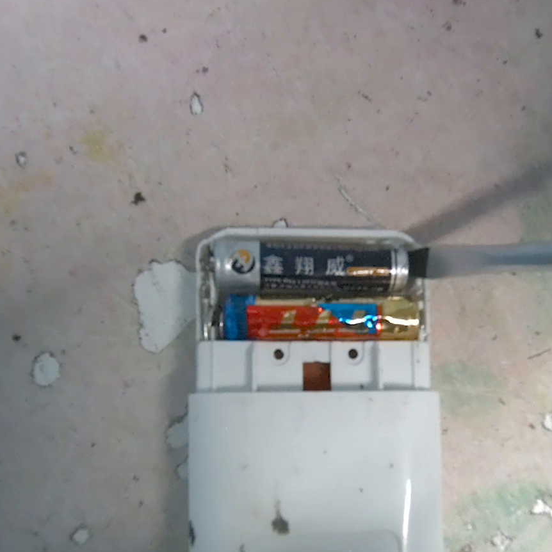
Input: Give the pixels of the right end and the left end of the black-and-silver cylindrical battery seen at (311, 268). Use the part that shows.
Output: (408, 272) and (212, 264)
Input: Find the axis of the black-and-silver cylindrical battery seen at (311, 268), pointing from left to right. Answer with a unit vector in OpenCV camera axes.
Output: [1.00, 0.03, -0.02]
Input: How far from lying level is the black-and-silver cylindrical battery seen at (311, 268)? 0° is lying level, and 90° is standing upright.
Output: 0 deg
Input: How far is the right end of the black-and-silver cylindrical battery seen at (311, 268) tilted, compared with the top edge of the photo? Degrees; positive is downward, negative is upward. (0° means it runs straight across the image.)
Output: 2
